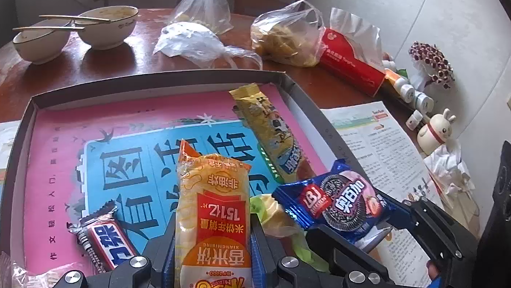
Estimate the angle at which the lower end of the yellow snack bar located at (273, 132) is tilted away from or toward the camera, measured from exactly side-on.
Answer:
4° toward the camera
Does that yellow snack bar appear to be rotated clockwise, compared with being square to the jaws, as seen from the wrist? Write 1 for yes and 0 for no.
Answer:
0
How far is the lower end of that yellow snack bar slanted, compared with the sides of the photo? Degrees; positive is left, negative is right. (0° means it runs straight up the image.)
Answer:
-32
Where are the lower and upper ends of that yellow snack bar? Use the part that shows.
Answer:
(302, 183) and (240, 83)
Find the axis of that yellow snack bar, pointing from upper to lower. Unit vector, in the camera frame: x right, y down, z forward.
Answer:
x=0.52, y=0.85, z=-0.06
